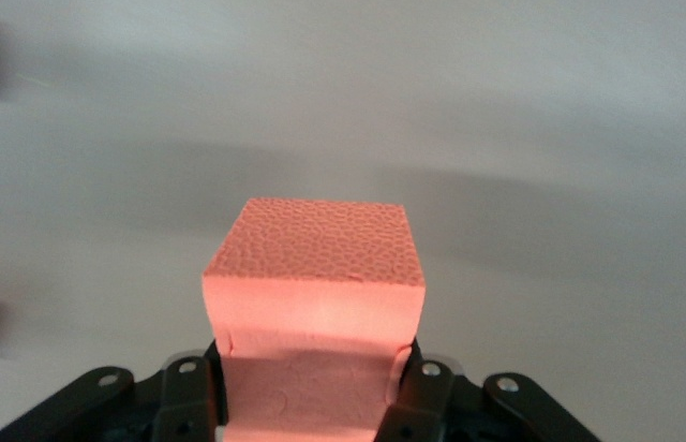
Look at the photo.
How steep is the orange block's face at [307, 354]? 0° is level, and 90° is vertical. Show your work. Normal (right, down, forward): (0.01, 0.43, -0.90)
Up: (-0.09, 0.35, -0.93)
Result: 8°
